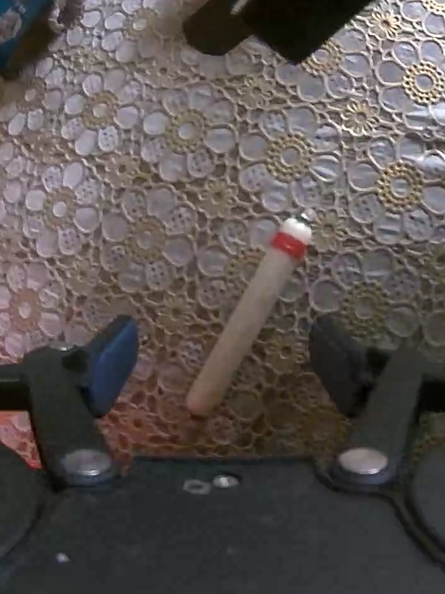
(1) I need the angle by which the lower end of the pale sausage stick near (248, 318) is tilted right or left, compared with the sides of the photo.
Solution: 29° left
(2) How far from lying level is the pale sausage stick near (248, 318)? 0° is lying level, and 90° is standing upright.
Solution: 5°
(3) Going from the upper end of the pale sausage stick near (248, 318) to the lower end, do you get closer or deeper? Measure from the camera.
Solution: deeper
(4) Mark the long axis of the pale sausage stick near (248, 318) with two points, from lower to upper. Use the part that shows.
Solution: (193, 414) and (301, 220)
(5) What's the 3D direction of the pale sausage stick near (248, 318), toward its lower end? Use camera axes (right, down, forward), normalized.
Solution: (-0.47, 0.87, 0.15)
